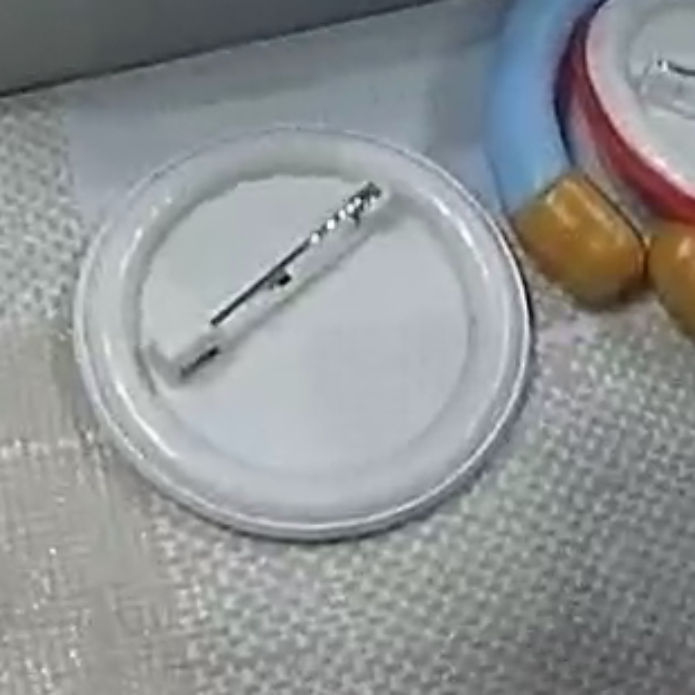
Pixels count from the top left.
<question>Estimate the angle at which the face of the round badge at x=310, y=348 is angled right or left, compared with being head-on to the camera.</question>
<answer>4 degrees right</answer>
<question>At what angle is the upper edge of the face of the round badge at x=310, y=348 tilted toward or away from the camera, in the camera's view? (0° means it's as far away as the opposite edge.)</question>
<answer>24 degrees away</answer>
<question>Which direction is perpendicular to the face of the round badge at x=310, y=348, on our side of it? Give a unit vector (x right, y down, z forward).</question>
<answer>[0.08, -0.41, -0.91]</answer>
